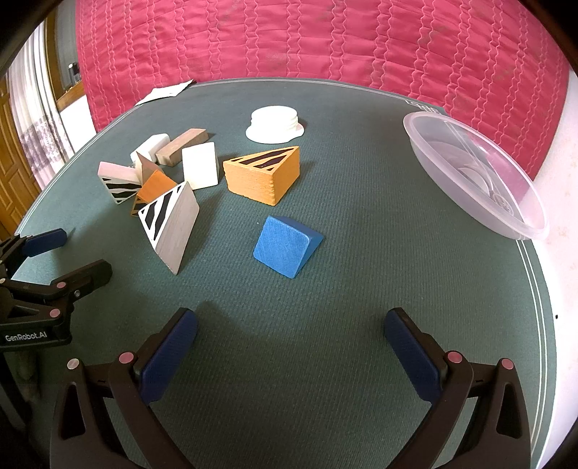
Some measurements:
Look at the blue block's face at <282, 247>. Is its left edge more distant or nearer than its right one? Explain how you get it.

Normal (right, down, forward): [-0.39, 0.04, -0.92]
Result: More distant

